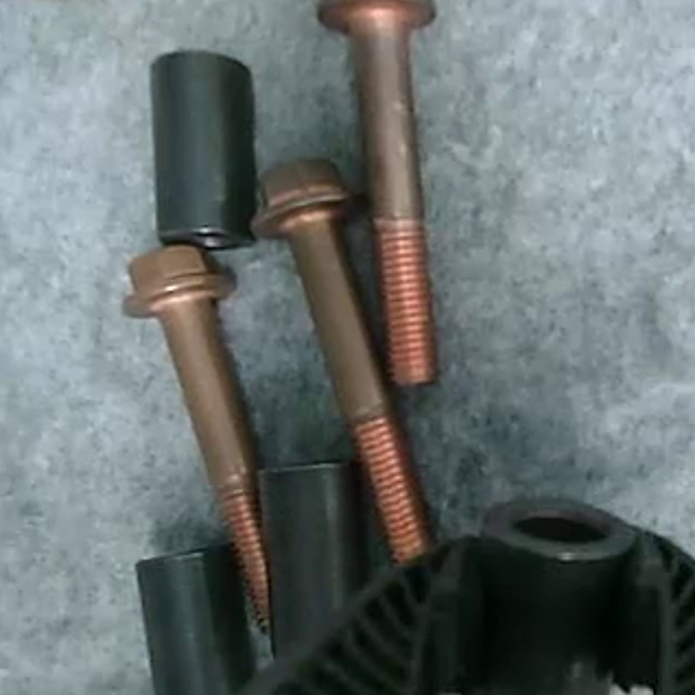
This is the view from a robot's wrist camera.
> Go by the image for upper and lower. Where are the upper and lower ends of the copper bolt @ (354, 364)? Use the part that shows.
(288, 163) and (417, 557)
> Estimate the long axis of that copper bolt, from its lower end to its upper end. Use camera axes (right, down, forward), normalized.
[-0.30, -0.95, 0.13]
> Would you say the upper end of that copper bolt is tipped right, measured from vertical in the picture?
No
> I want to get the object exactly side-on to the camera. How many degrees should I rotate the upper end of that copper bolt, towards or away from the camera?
Turn it towards the camera by 7°
